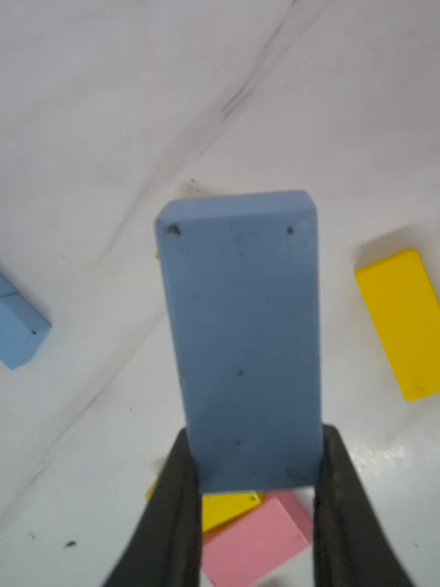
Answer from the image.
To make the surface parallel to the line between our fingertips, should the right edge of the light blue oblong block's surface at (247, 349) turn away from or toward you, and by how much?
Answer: turn it 1 deg away from me
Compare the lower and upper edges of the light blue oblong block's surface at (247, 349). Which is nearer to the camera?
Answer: upper
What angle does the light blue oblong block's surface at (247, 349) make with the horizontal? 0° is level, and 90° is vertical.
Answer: 16 deg
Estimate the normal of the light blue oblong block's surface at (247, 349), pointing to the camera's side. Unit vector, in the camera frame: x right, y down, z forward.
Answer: x=-0.10, y=0.39, z=-0.92
